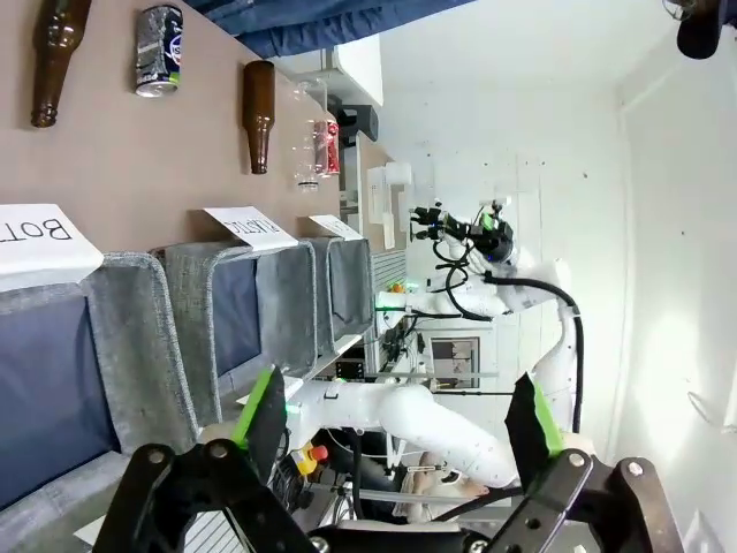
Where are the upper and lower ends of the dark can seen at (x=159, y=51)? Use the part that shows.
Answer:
(x=161, y=5) and (x=158, y=97)
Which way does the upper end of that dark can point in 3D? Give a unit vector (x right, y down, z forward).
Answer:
[-0.11, -0.99, -0.11]
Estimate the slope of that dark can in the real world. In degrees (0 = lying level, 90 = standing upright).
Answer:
2 deg
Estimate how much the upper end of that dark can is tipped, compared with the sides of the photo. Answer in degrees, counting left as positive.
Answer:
-2
